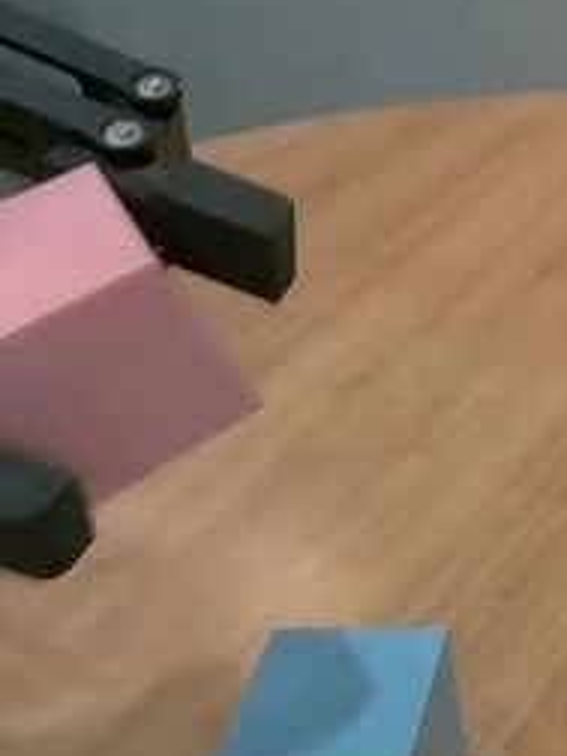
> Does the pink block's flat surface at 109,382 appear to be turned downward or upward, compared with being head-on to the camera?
Downward.
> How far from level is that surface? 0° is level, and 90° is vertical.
88 degrees.
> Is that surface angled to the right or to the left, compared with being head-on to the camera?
To the right.
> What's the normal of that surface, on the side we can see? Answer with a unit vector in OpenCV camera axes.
(0.34, 0.49, -0.80)
